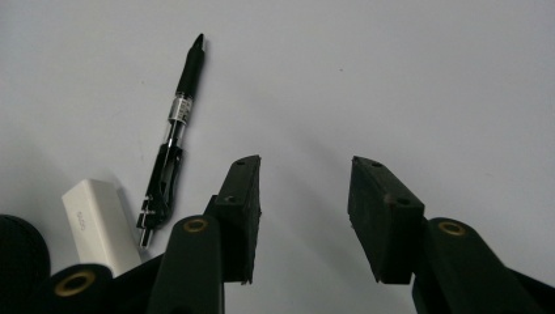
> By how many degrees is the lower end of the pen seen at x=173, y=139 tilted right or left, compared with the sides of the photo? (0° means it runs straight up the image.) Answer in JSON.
{"direction": "left", "degrees": 15}
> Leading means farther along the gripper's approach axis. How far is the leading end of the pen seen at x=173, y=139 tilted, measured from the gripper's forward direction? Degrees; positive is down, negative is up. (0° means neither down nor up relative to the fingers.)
-51
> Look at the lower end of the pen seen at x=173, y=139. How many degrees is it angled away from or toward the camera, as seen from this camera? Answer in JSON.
{"direction": "toward", "degrees": 24}
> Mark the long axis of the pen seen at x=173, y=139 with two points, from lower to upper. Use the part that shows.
x=145, y=248 and x=201, y=33
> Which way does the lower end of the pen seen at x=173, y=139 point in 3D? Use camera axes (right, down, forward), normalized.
x=-0.10, y=0.93, z=-0.36
